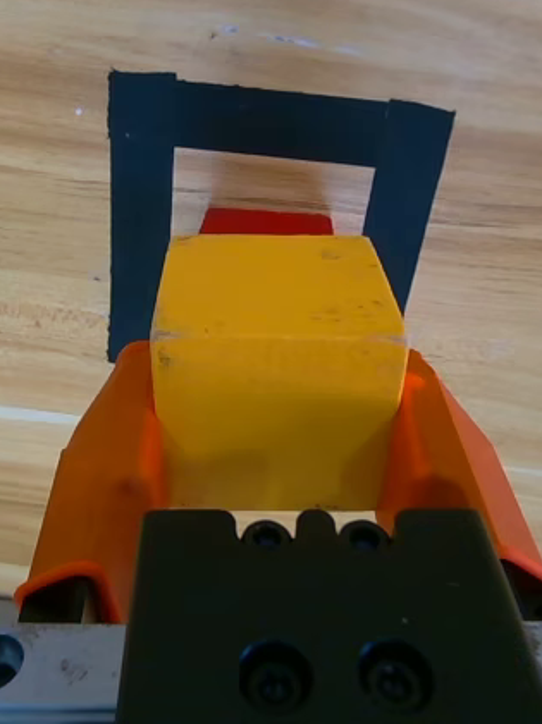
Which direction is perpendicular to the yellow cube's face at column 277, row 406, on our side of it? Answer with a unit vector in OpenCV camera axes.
[0.05, 0.55, -0.83]

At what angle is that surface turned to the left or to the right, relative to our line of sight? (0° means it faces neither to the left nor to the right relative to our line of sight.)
4 degrees right.

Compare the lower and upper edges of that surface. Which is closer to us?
Upper.

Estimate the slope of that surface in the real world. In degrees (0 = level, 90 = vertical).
4 degrees.

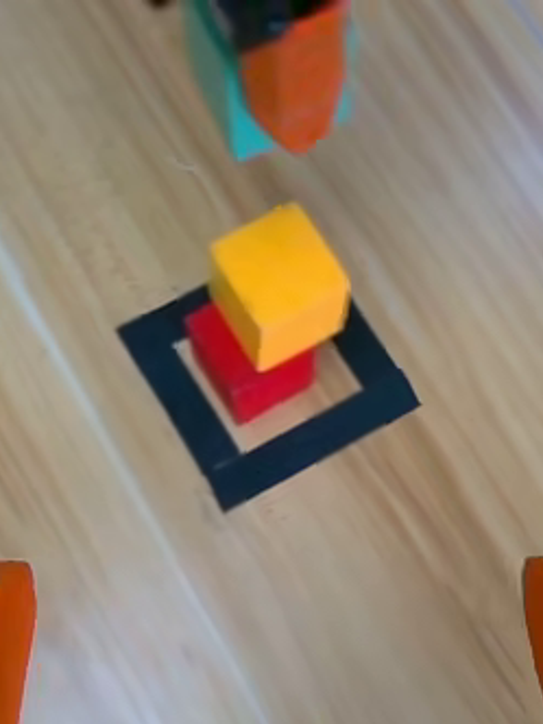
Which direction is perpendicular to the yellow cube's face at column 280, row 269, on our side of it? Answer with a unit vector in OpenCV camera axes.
[0.01, -0.40, -0.92]

